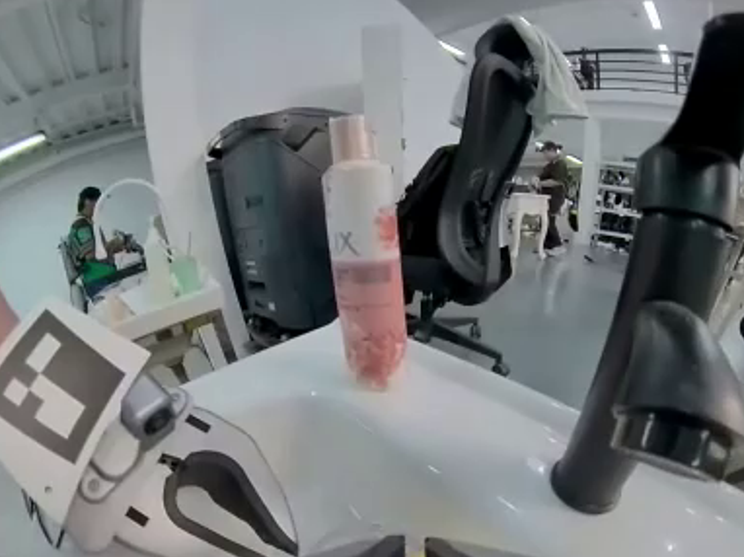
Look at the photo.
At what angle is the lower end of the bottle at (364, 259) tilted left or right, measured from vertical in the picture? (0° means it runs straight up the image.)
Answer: 8 deg right
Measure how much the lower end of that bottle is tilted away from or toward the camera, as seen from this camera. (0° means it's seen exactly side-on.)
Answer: 7 deg away from the camera
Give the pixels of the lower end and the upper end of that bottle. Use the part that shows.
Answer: (385, 388) and (345, 116)
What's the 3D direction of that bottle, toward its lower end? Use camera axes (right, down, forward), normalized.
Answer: [0.14, 0.98, 0.16]
